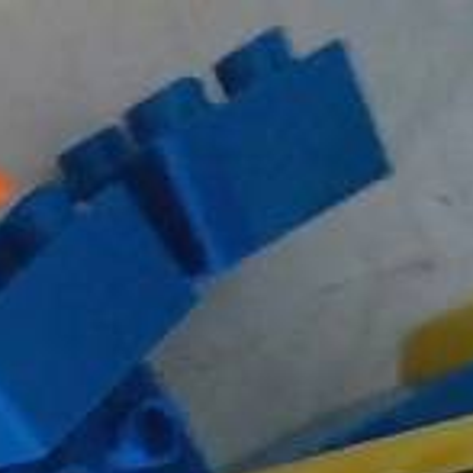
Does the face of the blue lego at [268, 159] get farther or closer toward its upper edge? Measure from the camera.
farther
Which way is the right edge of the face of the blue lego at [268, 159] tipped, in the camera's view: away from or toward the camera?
away from the camera
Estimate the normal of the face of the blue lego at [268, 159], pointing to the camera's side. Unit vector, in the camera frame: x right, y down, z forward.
[0.60, -0.26, -0.76]
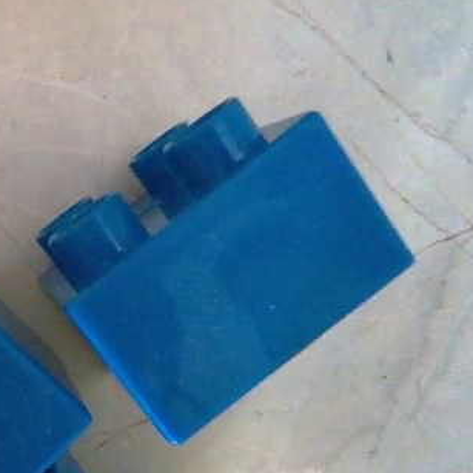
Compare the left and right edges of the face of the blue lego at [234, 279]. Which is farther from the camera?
the right edge
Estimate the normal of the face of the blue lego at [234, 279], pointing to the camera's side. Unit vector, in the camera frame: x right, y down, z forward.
[0.38, 0.01, -0.93]
